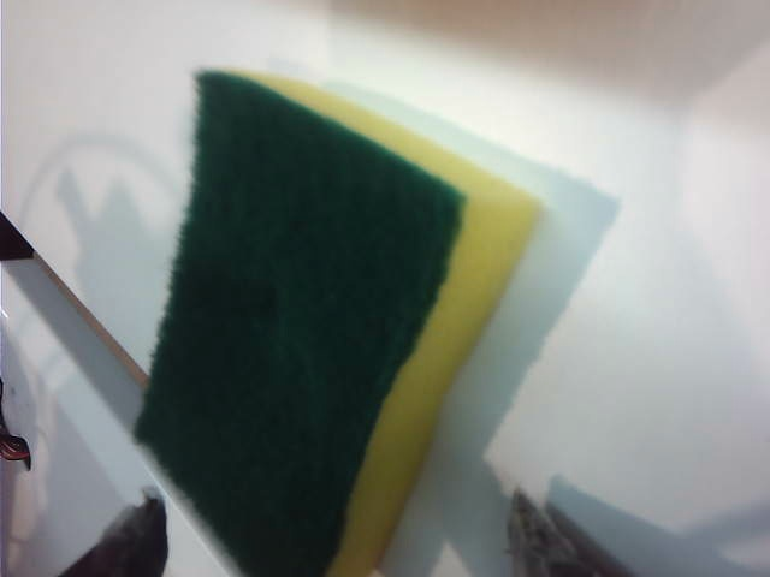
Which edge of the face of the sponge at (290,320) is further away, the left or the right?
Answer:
the left edge
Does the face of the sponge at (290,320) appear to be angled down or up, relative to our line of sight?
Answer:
down
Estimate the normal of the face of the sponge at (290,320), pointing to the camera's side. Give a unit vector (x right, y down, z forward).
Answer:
x=-0.64, y=0.12, z=-0.76
